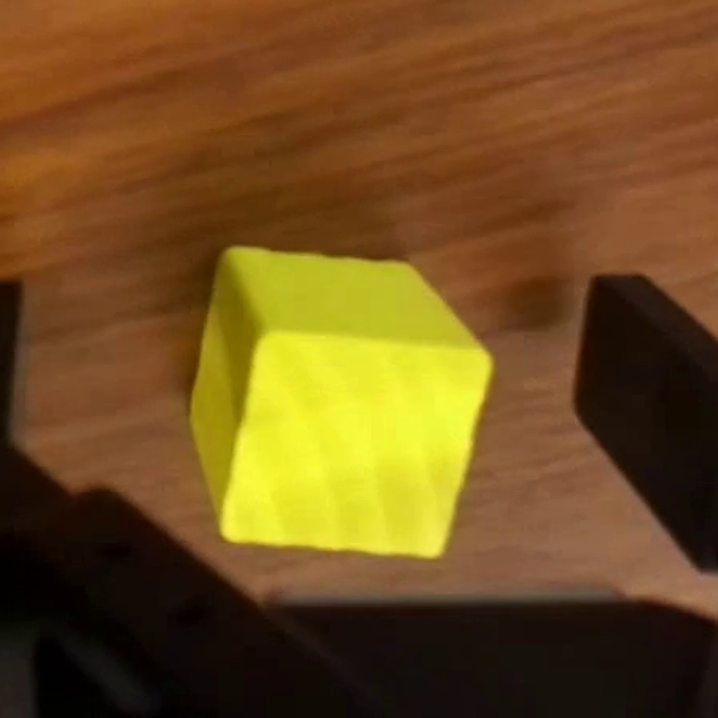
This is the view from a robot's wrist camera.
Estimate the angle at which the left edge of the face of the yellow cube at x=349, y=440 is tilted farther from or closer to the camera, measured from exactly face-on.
13° closer
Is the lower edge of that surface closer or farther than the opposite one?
farther
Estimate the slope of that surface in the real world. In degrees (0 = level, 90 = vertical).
4°
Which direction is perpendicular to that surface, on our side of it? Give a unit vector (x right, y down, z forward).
x=0.21, y=0.34, z=-0.92
